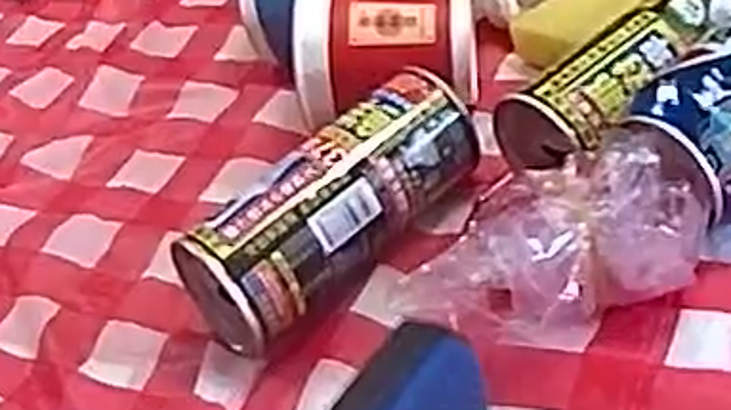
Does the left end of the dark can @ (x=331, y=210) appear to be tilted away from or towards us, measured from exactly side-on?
Towards
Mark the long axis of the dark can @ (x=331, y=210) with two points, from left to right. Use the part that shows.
(x=202, y=322) and (x=465, y=100)
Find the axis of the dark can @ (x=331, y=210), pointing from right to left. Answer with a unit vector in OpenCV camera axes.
(-0.70, 0.58, -0.41)
